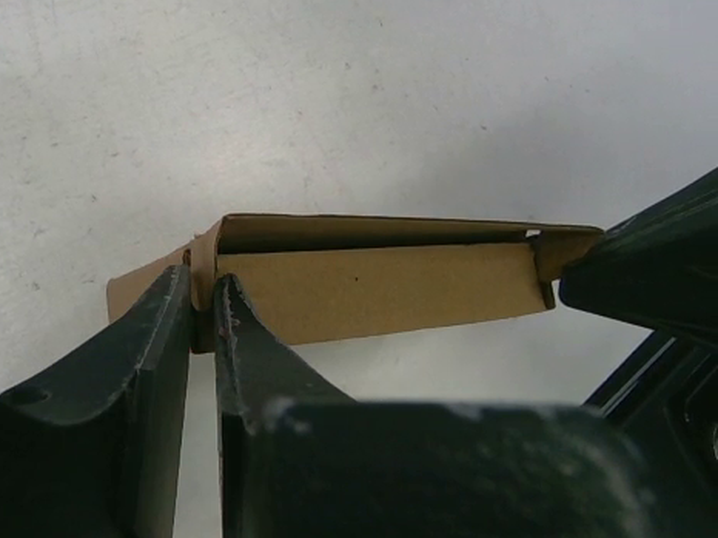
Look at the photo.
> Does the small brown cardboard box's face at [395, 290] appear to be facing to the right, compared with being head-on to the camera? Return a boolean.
true
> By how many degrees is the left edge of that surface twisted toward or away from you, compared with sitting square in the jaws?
25 deg toward me
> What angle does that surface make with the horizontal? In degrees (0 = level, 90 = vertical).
8 deg
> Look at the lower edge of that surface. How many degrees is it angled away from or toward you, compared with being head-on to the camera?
1 deg toward me
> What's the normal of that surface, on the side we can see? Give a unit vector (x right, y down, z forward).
[0.60, -0.04, -0.80]
